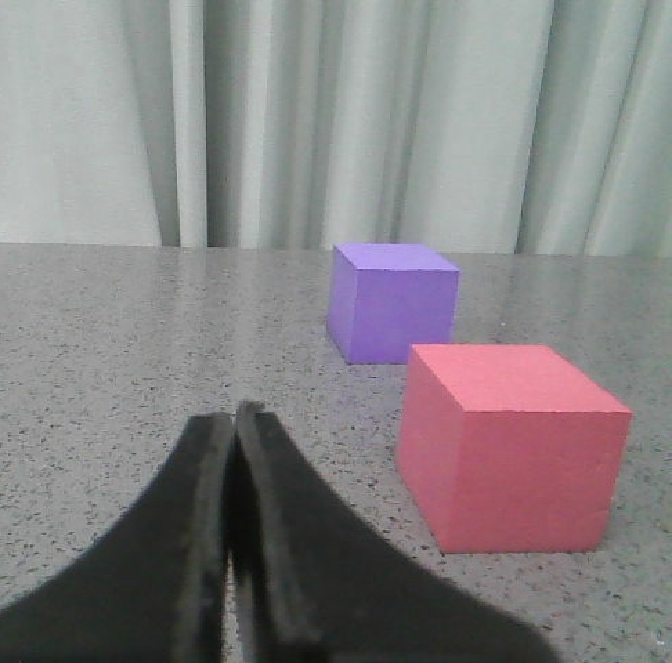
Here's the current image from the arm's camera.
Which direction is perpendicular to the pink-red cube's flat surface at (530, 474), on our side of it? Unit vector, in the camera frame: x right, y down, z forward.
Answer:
x=0.18, y=0.37, z=-0.91
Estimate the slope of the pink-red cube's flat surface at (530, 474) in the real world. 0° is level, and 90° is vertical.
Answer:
90°
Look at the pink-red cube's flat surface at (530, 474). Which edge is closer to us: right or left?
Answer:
left
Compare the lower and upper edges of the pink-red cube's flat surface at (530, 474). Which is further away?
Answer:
lower
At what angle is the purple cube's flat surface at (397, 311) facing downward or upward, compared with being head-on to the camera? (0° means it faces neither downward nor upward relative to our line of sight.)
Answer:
21° down
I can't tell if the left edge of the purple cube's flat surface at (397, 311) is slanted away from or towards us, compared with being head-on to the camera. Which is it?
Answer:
towards
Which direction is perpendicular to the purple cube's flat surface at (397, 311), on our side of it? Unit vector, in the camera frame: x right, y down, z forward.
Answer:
x=0.21, y=0.38, z=-0.90
